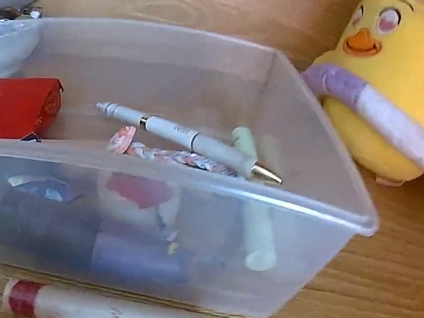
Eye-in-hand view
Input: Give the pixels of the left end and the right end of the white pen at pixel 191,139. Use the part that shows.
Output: 96,104 and 281,182
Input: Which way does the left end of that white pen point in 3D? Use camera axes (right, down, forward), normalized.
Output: (-0.82, -0.37, 0.44)
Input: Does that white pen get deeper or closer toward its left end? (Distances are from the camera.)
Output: deeper
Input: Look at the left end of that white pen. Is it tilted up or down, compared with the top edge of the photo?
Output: up
